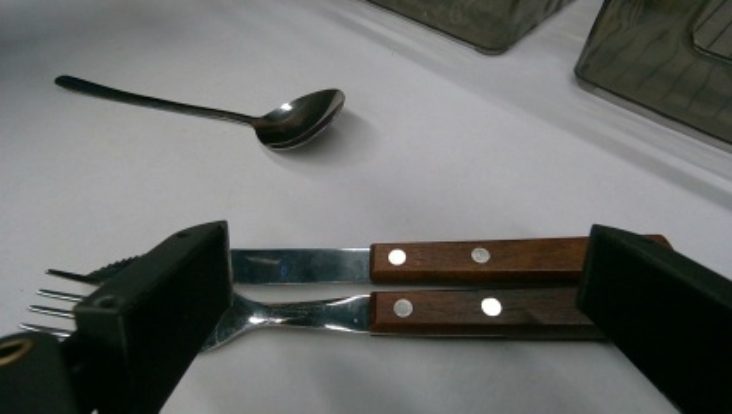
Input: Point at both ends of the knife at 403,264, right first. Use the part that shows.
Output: 590,260 and 231,267
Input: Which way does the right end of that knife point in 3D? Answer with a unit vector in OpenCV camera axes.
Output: [0.99, -0.04, -0.16]
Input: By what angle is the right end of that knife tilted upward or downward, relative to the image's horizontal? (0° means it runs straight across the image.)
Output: 1° upward
